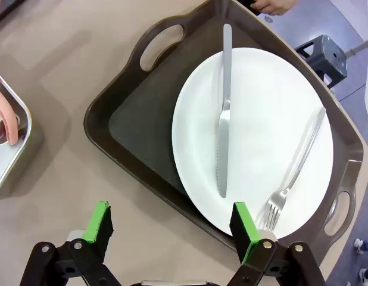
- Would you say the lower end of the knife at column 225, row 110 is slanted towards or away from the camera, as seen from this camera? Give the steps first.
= Ends: lower column 217, row 197; upper column 228, row 23
Axis, upper to lower (right, down, forward): [-0.10, 0.99, -0.08]
Result: towards
